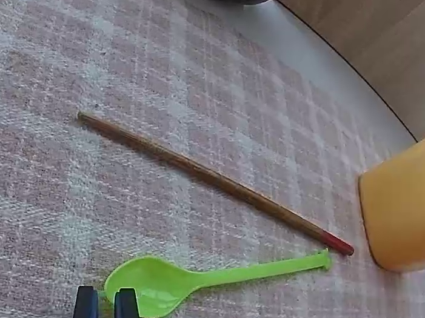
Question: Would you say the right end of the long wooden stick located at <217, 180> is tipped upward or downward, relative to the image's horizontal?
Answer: down

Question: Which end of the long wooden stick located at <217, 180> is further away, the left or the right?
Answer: right

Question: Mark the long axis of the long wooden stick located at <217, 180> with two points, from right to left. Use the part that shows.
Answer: <352, 253> and <77, 115>

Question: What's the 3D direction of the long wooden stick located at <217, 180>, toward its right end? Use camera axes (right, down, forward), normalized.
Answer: (0.75, 0.39, 0.54)

